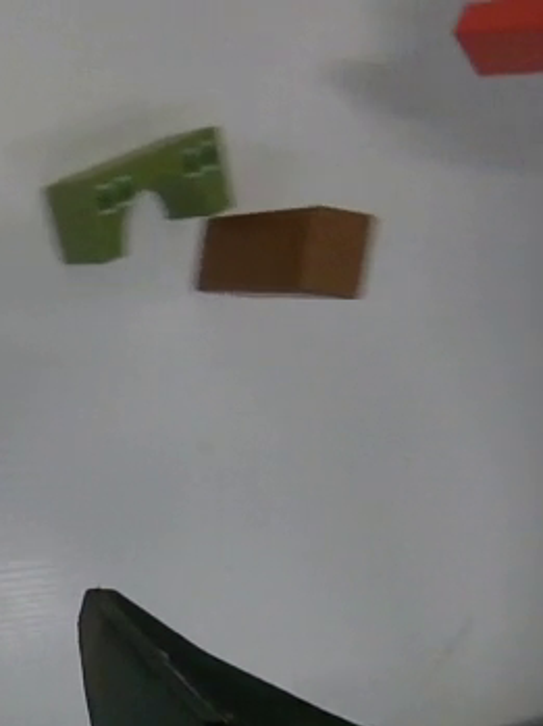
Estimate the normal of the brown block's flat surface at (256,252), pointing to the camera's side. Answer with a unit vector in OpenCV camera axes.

(-0.72, -0.05, -0.69)

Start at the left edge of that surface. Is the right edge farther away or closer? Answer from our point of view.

Closer.

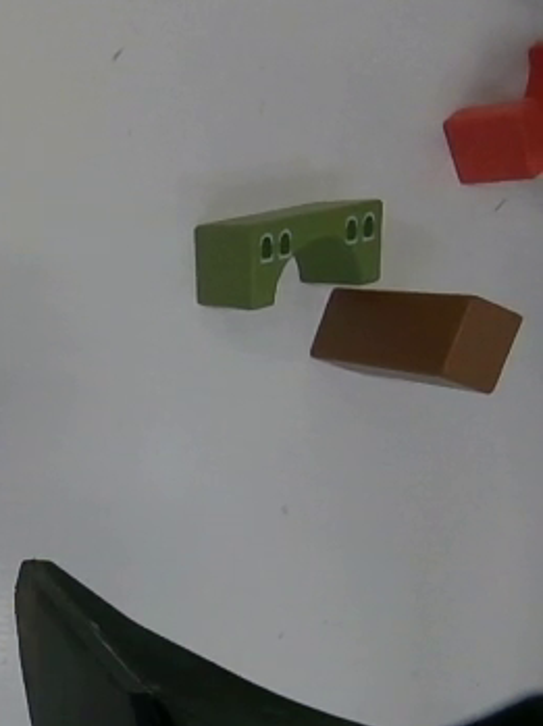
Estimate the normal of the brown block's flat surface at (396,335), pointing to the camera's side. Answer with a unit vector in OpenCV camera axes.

(-0.67, -0.23, -0.70)

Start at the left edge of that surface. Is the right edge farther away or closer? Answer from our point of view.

Closer.

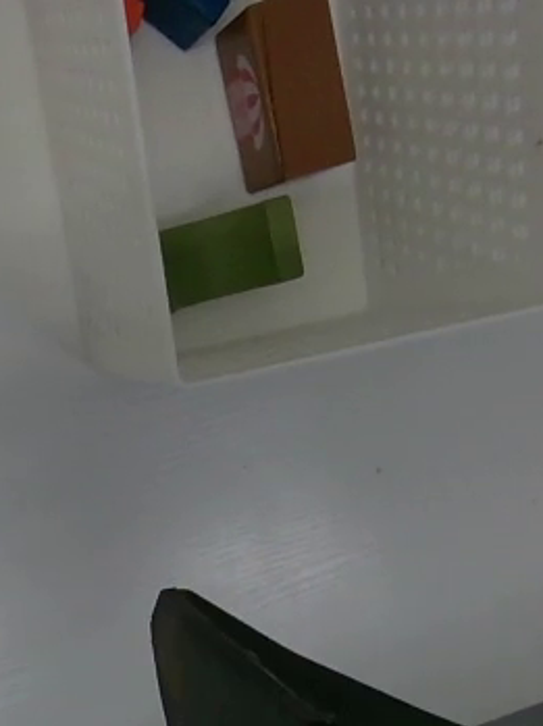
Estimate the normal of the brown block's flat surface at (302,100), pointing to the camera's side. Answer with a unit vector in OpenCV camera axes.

(0.36, -0.09, -0.93)

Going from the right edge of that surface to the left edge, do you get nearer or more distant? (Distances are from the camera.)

Nearer.

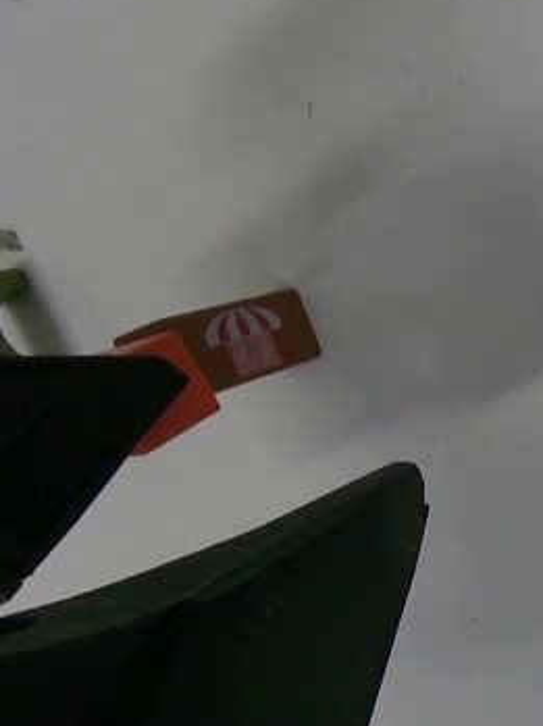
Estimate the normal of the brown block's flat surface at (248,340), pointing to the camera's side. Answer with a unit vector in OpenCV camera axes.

(0.58, -0.21, -0.79)

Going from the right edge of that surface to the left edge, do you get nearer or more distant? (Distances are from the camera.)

Nearer.

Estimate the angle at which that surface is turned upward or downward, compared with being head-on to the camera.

Upward by 16°.

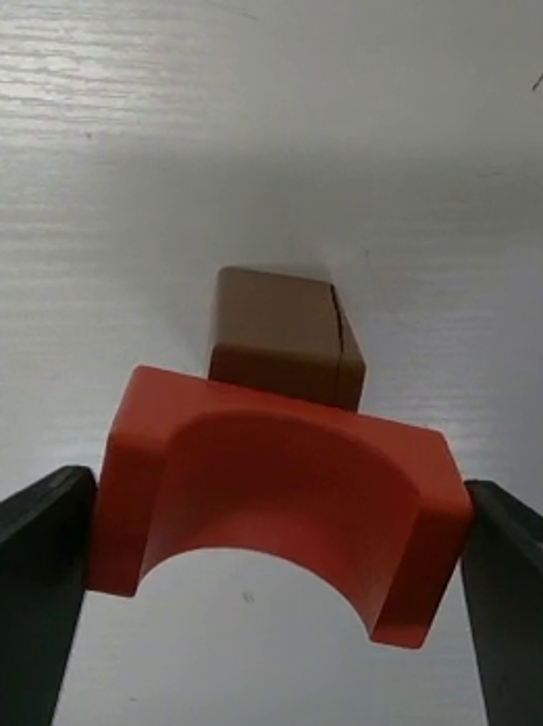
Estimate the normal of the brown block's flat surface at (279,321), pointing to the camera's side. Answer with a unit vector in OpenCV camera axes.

(0.14, -0.93, -0.35)

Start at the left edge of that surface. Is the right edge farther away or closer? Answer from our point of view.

Farther away.

